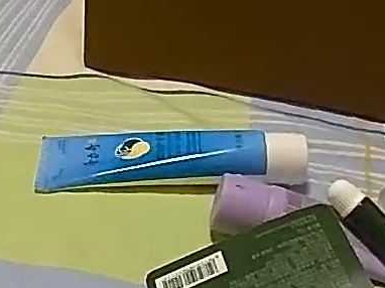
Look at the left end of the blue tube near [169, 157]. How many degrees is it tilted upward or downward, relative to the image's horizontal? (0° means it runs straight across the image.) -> 3 deg down.
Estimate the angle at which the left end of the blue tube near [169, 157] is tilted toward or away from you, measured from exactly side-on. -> 5 deg away.
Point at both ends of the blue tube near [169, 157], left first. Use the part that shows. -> [34, 166] and [305, 153]
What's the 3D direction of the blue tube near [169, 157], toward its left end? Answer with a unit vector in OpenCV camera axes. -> x=-1.00, y=0.04, z=0.05
